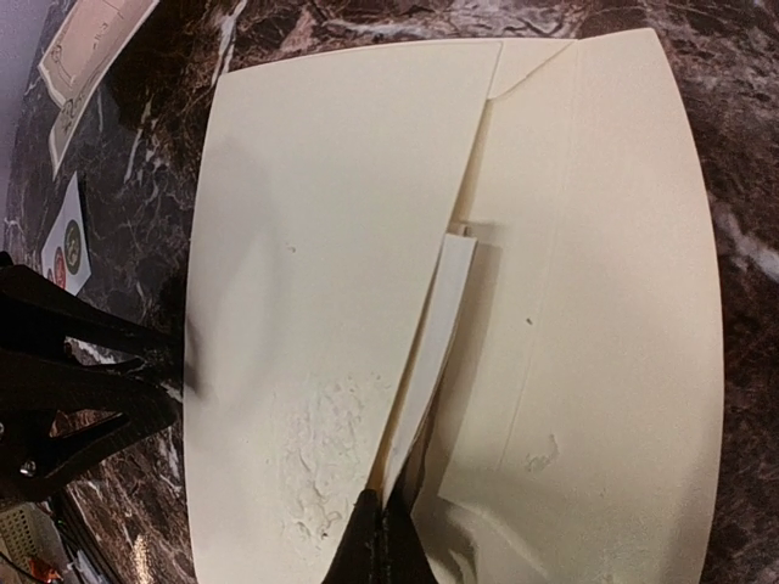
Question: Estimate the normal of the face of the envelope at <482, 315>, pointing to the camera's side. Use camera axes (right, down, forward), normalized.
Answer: (-0.50, 0.04, -0.86)

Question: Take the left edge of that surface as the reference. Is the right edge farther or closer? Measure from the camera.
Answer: closer

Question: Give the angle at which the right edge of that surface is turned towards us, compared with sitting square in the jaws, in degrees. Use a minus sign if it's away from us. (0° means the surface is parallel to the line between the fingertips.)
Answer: 31

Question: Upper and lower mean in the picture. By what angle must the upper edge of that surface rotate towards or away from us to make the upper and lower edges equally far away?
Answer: turn it away from us by 5 degrees

